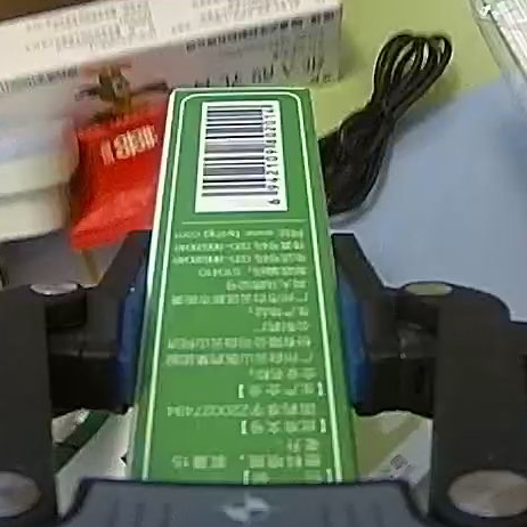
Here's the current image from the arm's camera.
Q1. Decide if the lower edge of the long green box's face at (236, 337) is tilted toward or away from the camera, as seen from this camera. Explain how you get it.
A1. Normal (right, down, forward): (-0.01, -0.72, -0.69)
Result: Toward

